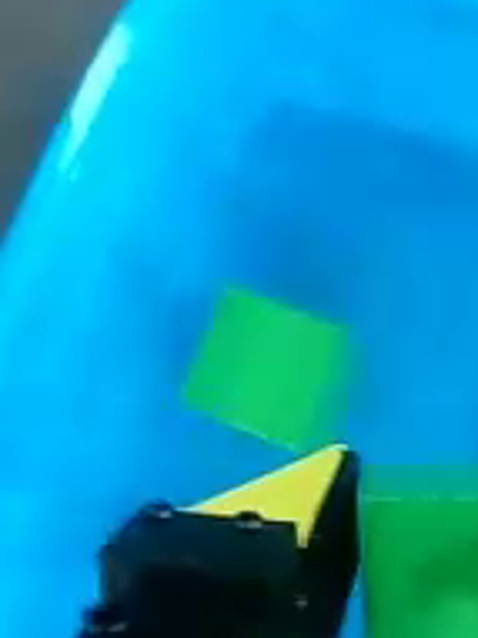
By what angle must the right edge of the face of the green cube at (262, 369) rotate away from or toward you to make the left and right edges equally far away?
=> Turn it away from me by 9°
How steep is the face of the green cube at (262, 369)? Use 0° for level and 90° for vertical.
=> 10°
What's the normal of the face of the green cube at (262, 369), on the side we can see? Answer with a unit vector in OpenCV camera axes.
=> (-0.18, -0.08, -0.98)
